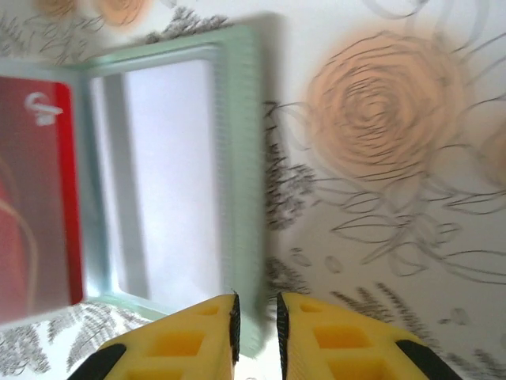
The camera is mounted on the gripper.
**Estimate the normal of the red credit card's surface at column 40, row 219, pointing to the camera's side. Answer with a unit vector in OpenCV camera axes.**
(0.72, 0.07, -0.69)

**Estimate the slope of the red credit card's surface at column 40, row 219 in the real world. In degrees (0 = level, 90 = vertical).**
72°.

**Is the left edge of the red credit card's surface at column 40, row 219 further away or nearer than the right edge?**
Nearer.

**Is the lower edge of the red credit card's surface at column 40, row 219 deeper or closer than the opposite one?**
Deeper.

